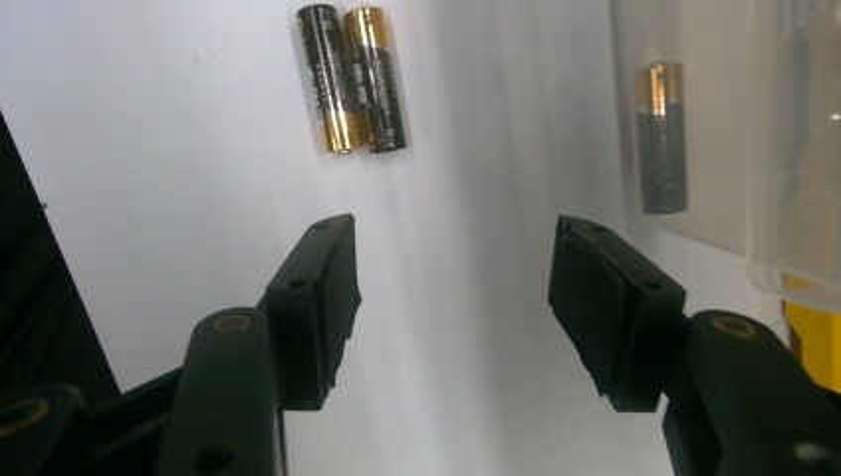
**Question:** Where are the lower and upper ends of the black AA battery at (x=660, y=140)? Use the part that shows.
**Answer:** (x=663, y=213) and (x=657, y=63)

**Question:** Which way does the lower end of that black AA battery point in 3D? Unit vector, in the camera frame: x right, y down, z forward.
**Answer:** (0.15, 0.96, 0.22)

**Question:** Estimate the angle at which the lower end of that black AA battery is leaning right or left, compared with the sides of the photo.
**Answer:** Right by 2 deg.

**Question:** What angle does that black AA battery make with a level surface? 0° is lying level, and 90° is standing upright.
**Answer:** 1 deg.

